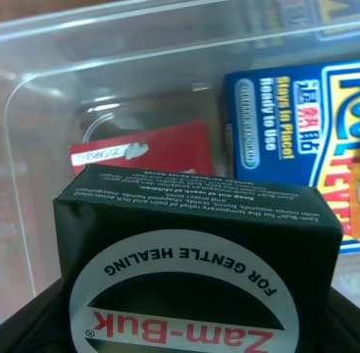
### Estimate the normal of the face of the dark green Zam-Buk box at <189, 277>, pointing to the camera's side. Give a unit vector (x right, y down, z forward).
(-0.06, 0.29, -0.96)

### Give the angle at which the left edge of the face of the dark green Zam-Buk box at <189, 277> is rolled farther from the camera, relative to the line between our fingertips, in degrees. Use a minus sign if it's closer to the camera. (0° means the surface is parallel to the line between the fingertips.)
3

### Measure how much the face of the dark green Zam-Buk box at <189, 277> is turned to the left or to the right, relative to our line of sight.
2° to the left

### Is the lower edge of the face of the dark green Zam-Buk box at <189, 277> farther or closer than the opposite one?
farther

